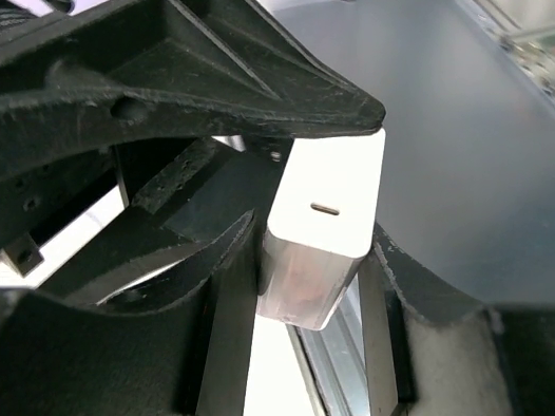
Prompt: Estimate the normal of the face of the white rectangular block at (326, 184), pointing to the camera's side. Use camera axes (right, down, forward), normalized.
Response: [0.06, -0.56, -0.83]

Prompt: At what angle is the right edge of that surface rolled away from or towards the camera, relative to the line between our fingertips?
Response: 9 deg away from the camera

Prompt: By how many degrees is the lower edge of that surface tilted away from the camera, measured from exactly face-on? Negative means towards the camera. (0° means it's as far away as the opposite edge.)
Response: -38

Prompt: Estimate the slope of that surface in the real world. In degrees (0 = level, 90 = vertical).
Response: 7 deg

